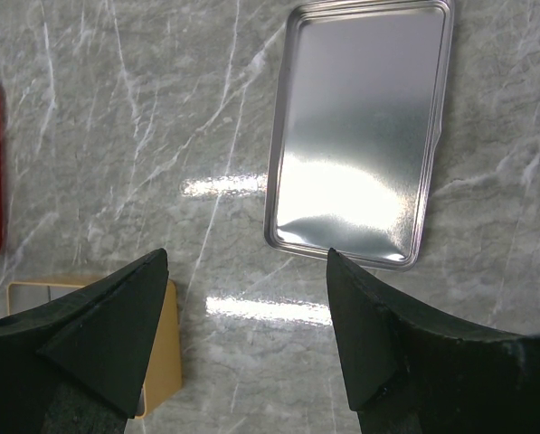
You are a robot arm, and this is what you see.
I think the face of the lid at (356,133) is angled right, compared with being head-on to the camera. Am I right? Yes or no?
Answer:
No
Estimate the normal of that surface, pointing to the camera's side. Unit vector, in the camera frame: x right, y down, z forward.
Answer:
x=-0.39, y=0.03, z=-0.92
